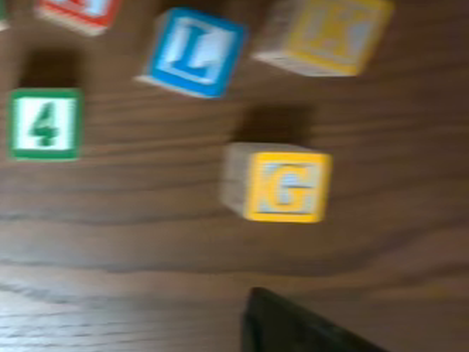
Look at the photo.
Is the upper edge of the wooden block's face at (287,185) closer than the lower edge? yes
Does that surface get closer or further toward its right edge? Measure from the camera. further
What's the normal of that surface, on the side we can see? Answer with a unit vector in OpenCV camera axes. x=0.32, y=0.18, z=-0.93
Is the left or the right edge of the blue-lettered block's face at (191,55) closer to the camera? the left edge
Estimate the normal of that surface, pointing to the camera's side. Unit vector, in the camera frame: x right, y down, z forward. x=0.34, y=0.19, z=-0.92
